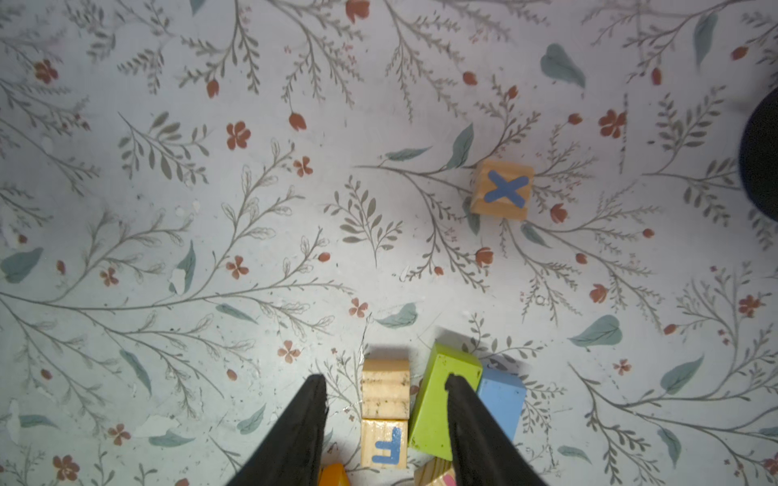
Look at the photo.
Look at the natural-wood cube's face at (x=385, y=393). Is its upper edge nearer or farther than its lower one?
Nearer
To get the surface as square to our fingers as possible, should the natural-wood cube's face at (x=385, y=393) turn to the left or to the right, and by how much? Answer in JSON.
{"turn": "right", "degrees": 2}
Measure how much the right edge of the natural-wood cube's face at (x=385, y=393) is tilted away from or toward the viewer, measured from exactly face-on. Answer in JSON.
{"direction": "toward", "degrees": 1}
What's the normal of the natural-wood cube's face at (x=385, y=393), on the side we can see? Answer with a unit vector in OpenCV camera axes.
(-0.01, 0.10, -0.99)
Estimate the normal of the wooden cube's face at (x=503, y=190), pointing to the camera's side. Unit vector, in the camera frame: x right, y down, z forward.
(0.00, 0.09, -1.00)
